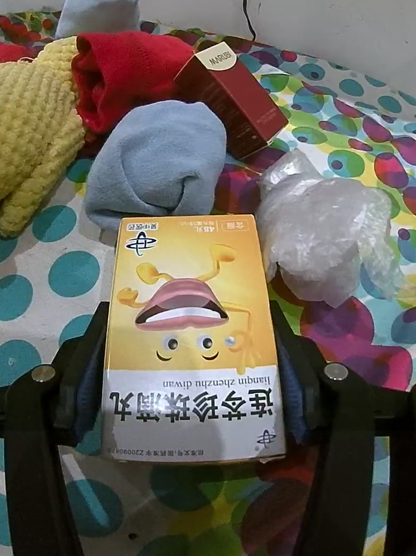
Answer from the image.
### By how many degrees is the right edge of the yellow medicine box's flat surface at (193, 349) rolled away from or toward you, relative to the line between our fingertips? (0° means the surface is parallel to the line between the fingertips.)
2 degrees toward me

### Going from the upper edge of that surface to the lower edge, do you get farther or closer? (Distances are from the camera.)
closer

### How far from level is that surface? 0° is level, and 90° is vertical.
1 degree

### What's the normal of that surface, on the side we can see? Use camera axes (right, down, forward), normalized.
(0.01, -0.49, -0.87)

